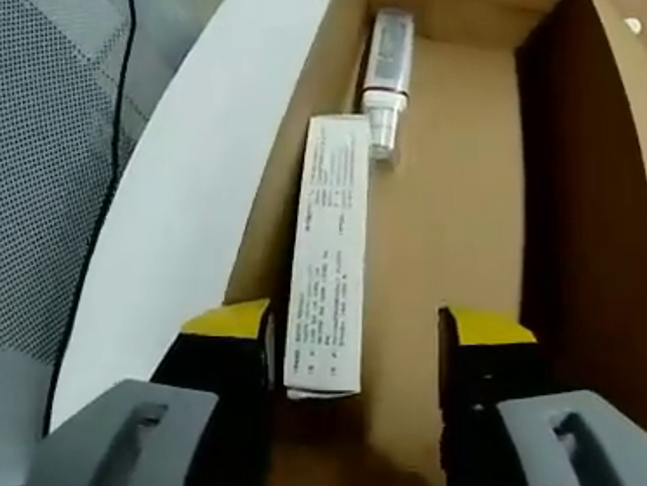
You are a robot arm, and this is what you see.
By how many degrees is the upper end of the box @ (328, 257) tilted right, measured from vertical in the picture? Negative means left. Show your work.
Ends: upper (337, 114); lower (322, 400)
Result: 3

